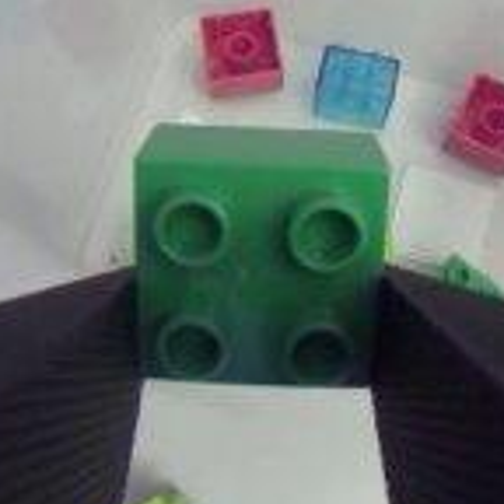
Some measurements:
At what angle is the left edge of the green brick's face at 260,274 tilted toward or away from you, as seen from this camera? 1 deg away from me
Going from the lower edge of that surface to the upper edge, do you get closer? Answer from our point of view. yep
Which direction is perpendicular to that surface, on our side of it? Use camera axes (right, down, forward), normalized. [-0.03, 0.32, -0.95]
